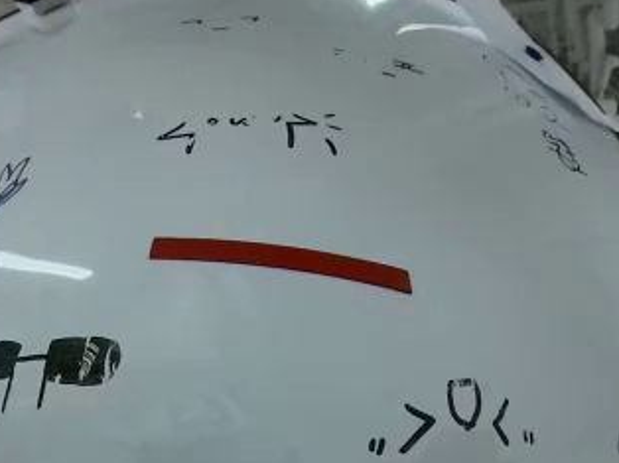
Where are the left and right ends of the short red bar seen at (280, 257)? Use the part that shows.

(150, 248) and (413, 283)

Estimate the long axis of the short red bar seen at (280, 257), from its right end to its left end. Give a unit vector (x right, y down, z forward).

x=-0.98, y=-0.15, z=-0.14

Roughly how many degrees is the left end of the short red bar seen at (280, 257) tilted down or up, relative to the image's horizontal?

up by 8°

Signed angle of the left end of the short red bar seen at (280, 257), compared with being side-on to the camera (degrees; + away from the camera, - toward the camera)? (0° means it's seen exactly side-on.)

-5

